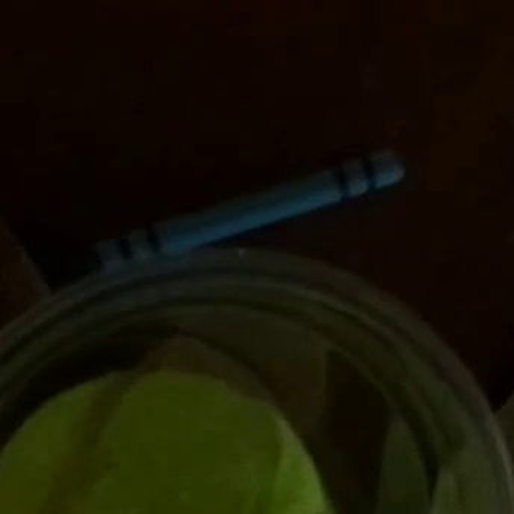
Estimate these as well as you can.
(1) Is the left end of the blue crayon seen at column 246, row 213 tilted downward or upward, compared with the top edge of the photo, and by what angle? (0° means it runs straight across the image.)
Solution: Down by 17 deg
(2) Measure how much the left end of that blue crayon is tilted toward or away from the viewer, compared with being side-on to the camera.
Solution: Toward by 15 deg
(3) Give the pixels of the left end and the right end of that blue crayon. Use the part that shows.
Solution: column 97, row 259 and column 403, row 165
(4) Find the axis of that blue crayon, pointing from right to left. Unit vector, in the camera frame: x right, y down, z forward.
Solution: [-0.93, 0.27, -0.26]
